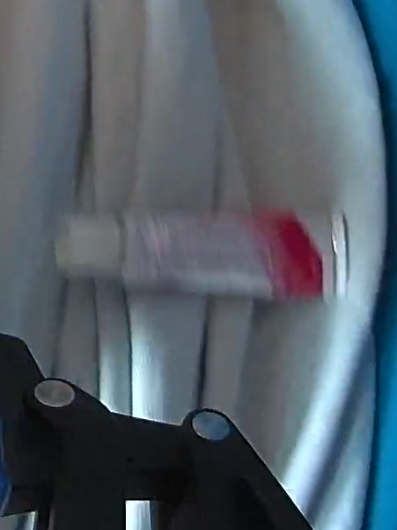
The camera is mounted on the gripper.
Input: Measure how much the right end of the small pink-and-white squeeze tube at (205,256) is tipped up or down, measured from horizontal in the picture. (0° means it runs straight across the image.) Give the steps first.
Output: Ends: right (350,259); left (56,246)
Result: 2° down
